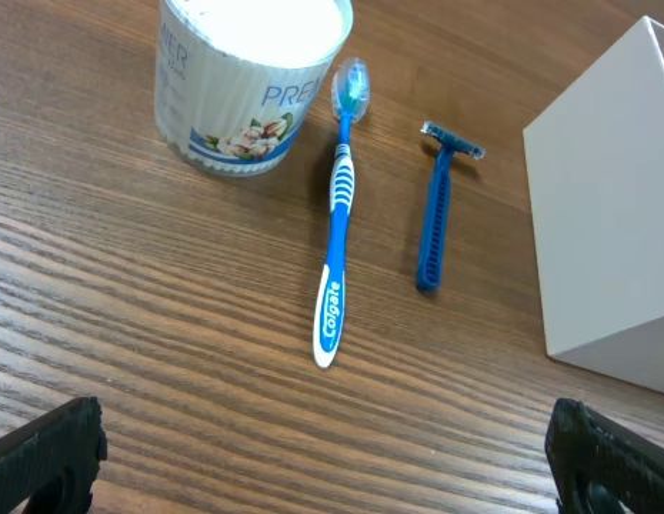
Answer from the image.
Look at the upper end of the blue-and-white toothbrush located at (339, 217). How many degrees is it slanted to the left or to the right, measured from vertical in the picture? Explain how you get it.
Ends: upper (354, 58); lower (324, 367)
Result: to the right by 5 degrees
